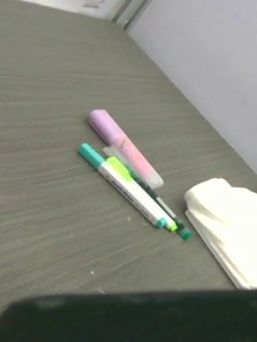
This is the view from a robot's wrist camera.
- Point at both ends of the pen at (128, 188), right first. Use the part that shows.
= (172, 229) and (82, 144)
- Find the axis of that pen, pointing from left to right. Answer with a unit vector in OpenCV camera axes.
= [0.66, 0.70, -0.26]
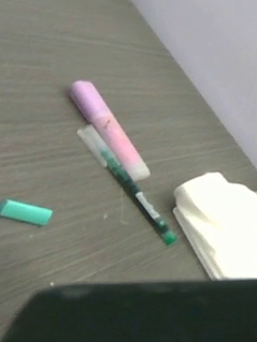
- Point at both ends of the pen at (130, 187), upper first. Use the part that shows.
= (83, 127) and (174, 242)
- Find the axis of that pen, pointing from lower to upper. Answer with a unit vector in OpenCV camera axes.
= [-0.55, -0.79, 0.27]
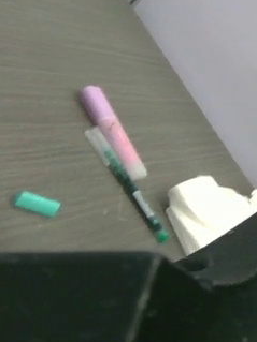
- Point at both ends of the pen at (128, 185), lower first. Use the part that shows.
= (166, 240) and (89, 129)
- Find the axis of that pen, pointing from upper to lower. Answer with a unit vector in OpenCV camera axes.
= [0.52, 0.81, -0.29]
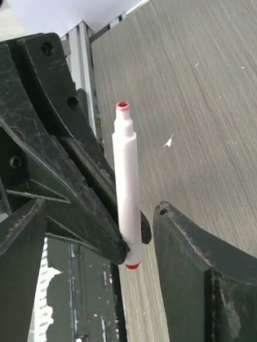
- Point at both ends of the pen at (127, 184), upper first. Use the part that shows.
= (121, 102) and (133, 269)
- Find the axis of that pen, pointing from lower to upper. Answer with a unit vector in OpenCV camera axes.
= [-0.06, -0.83, -0.56]
